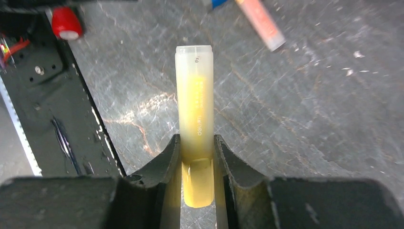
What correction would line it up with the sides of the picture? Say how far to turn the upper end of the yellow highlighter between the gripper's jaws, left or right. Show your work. Ends: upper (194, 45); lower (198, 207)
Result: turn it 1 deg right
